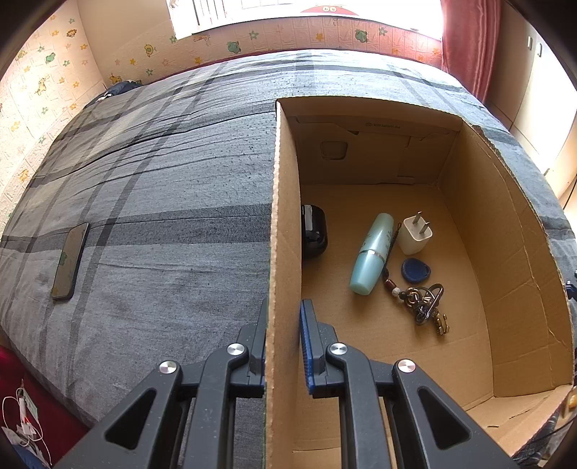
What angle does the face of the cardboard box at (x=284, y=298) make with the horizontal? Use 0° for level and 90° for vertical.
77 degrees
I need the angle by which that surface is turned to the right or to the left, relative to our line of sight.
Right by 72 degrees
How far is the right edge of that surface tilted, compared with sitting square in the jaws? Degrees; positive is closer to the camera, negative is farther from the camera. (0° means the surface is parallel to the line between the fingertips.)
-71
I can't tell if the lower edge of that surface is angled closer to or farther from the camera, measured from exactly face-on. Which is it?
Closer
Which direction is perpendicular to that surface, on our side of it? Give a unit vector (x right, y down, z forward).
(0.95, -0.16, -0.25)
